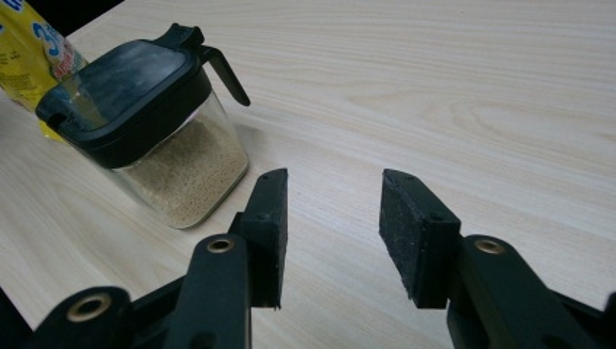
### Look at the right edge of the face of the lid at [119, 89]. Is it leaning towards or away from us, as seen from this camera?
Towards

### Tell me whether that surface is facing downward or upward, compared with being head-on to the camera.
Up

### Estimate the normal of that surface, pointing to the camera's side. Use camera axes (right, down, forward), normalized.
(-0.17, -0.59, -0.79)

